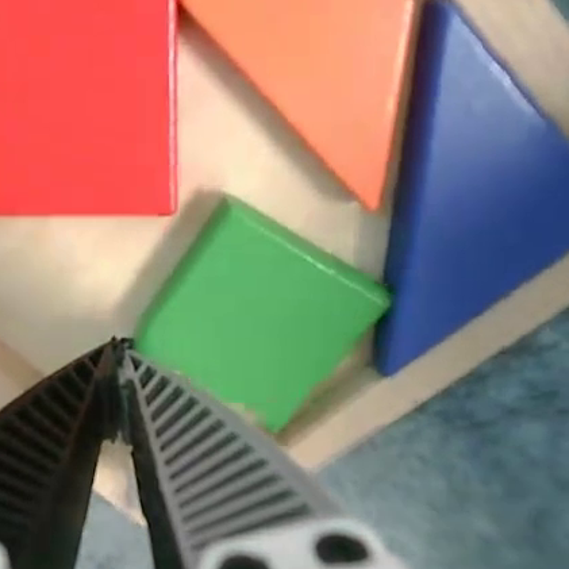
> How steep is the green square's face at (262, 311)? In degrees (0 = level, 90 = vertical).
2°
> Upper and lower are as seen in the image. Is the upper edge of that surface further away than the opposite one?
No
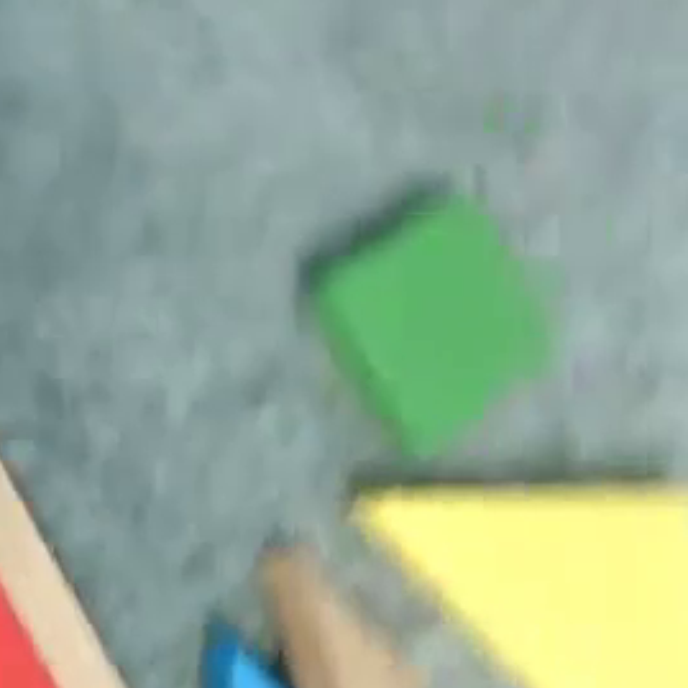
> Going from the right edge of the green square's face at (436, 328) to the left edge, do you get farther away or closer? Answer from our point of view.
Closer
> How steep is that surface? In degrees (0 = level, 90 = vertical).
1°
